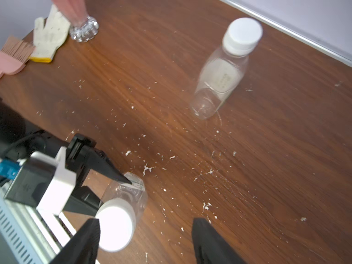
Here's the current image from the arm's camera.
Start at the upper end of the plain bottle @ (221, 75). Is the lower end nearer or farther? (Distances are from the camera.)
Farther.
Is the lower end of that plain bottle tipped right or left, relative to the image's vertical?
Left.
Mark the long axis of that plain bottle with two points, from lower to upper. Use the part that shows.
(198, 117) and (253, 18)
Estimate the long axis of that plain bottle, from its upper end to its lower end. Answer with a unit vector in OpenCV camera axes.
x=-0.17, y=0.43, z=0.89
